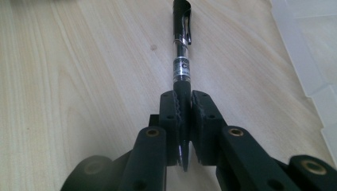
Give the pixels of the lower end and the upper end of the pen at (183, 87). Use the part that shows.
(186, 171) and (179, 0)
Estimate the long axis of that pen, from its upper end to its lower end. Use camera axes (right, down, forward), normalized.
(0.00, 0.90, -0.43)
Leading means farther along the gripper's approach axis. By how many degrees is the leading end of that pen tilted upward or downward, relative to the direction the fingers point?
48 degrees upward
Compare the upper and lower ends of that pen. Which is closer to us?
The lower end
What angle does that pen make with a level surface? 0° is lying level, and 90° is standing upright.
1 degree
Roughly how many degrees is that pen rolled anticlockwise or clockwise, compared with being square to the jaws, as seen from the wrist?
0 degrees
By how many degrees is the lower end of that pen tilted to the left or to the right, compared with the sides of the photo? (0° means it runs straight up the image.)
2 degrees to the right
